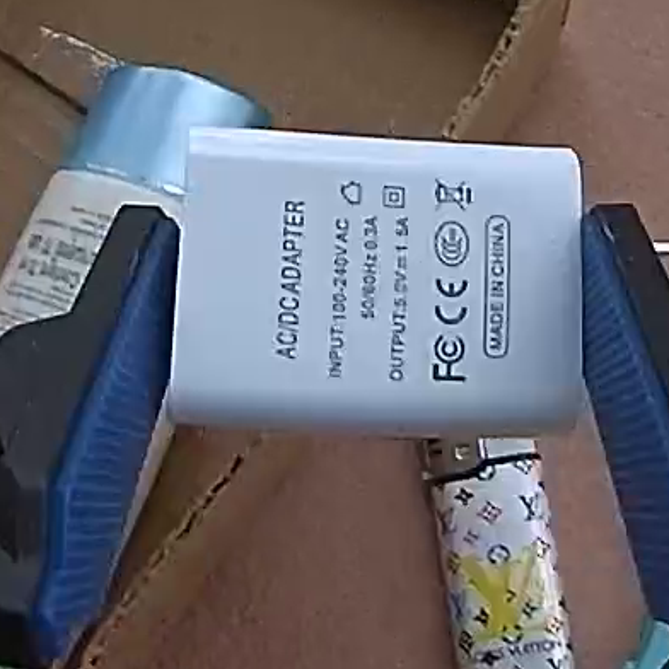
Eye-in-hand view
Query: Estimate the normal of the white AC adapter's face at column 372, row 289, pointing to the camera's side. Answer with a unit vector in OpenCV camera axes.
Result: x=-0.02, y=-0.11, z=-0.99
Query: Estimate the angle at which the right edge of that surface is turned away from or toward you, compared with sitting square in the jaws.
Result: Away from me by 1 degree
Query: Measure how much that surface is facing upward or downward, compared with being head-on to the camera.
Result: Upward by 9 degrees
